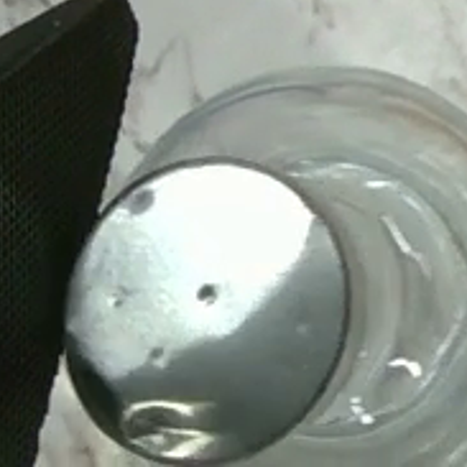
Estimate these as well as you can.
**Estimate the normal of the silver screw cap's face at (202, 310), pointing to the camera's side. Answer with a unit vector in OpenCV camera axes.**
[-0.21, -0.05, -0.98]

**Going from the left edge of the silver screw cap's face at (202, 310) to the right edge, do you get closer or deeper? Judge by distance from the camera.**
Closer

